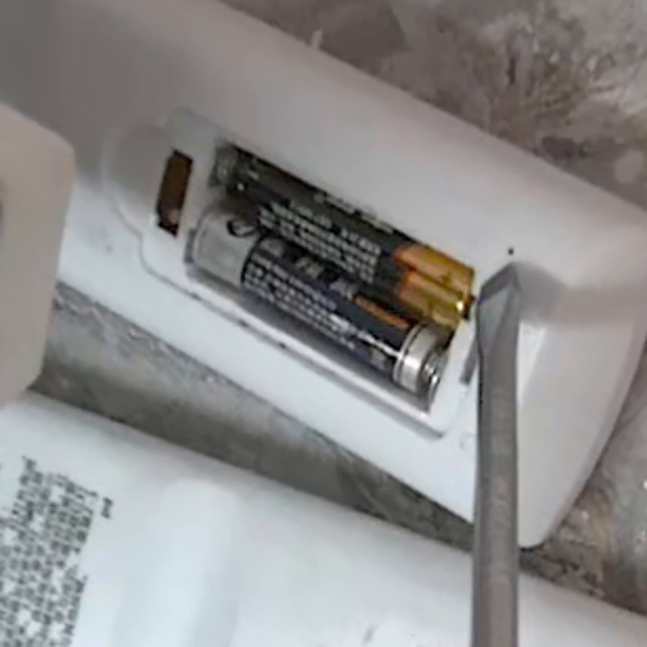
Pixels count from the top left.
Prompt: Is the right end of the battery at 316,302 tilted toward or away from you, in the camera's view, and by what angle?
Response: 25° toward me

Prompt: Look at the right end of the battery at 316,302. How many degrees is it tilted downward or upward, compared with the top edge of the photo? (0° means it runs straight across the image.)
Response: 32° downward

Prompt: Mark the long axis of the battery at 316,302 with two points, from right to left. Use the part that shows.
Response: 441,379 and 187,223

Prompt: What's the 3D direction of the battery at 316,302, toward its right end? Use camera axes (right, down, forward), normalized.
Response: [0.79, 0.45, -0.41]

